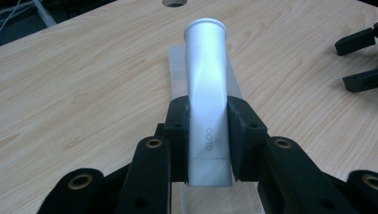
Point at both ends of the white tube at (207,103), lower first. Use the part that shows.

(211,186) and (204,18)

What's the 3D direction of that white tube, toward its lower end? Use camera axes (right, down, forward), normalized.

(0.01, 0.95, -0.30)

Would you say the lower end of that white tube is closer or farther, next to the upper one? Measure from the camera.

Closer.

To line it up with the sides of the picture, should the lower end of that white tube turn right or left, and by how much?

Turn it left by 2°.

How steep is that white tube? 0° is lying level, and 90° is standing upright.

17°.

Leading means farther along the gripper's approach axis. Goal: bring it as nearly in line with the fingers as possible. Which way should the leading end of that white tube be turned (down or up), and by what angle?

Turn it down by 54°.

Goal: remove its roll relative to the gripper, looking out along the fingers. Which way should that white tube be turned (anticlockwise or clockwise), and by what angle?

Turn it clockwise by 1°.

